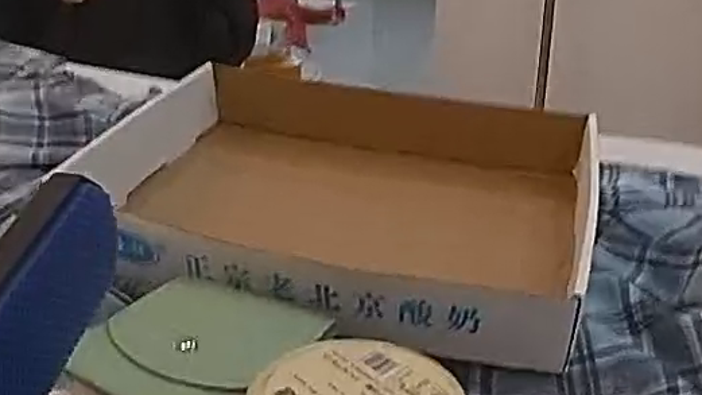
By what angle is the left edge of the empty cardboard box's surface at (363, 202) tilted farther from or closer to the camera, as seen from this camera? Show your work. Normal (right, down, forward): (0.02, -0.86, -0.51)
Result: 3° closer to the camera
